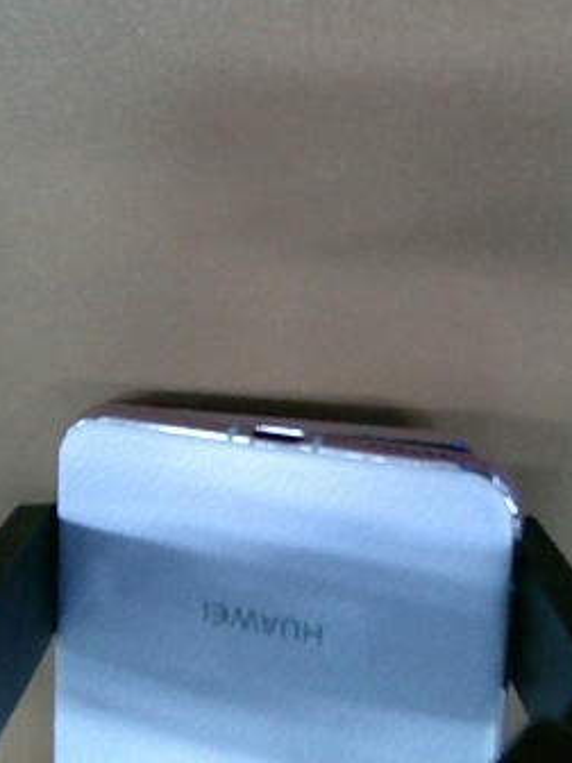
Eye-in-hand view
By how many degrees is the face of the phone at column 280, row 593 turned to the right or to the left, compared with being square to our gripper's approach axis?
10 degrees left

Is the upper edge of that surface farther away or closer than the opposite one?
closer

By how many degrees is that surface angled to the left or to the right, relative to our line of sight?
15 degrees left

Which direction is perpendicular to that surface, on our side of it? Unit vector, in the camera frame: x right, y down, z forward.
[-0.23, 0.24, -0.94]

